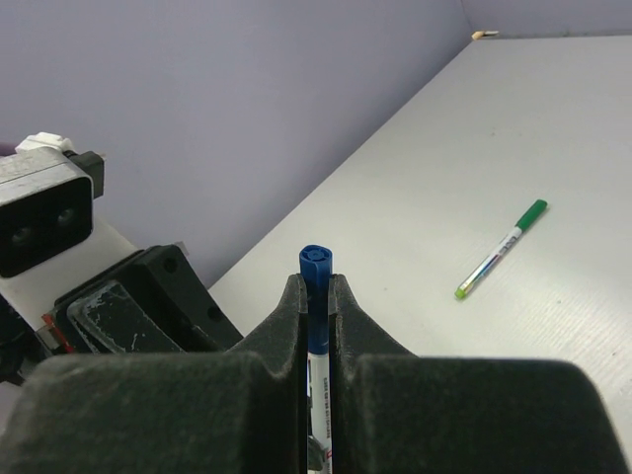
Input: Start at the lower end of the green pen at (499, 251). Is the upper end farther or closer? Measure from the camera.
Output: farther
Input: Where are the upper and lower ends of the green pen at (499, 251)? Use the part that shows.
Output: (544, 201) and (457, 298)
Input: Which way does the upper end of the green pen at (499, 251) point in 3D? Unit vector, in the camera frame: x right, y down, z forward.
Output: x=0.70, y=-0.71, z=0.10
